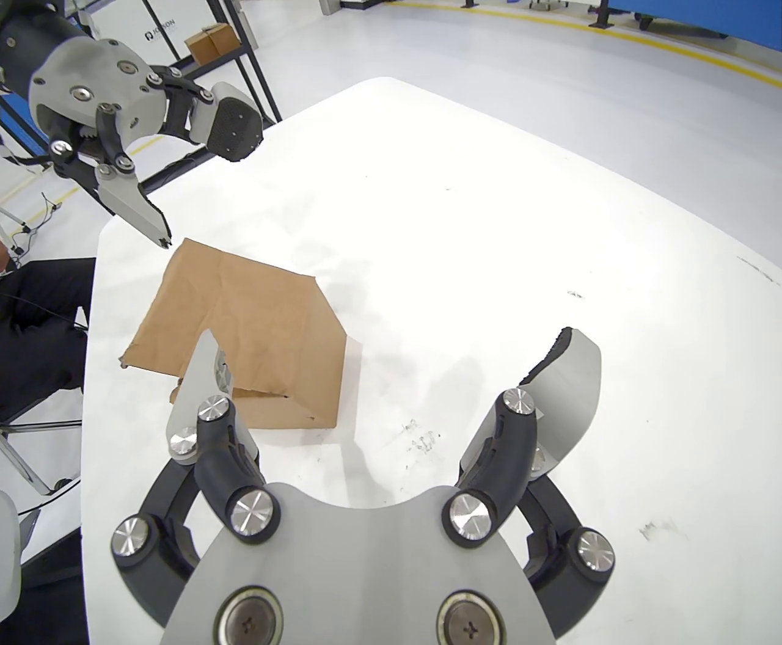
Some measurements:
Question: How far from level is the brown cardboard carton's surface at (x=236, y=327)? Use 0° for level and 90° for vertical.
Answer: 34 degrees.

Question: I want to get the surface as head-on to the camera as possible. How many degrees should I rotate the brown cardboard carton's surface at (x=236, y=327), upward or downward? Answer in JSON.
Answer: {"turn": "down", "degrees": 25}

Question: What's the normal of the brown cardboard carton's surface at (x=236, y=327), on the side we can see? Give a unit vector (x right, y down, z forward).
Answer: x=0.39, y=-0.44, z=-0.81

